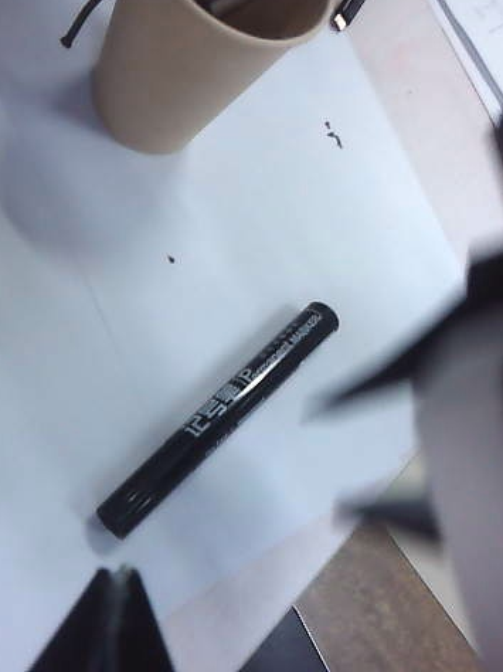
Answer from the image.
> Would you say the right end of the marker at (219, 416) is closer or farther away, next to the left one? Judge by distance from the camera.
Farther away
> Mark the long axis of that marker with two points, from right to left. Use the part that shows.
(331, 310) and (105, 526)
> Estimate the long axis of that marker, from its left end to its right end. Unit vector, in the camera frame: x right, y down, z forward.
[0.63, -0.57, 0.52]
